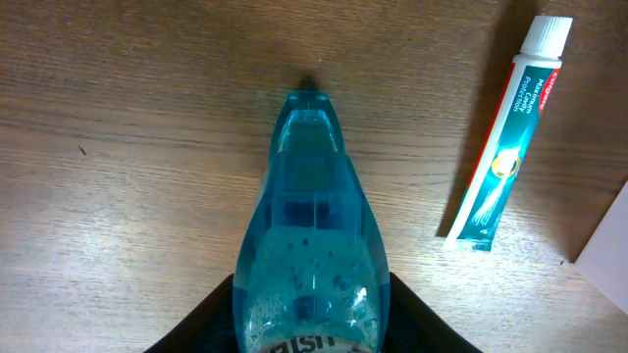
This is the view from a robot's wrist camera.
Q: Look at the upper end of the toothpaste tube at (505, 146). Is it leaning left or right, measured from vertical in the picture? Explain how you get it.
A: Ends: upper (558, 17); lower (461, 254)
Result: Right
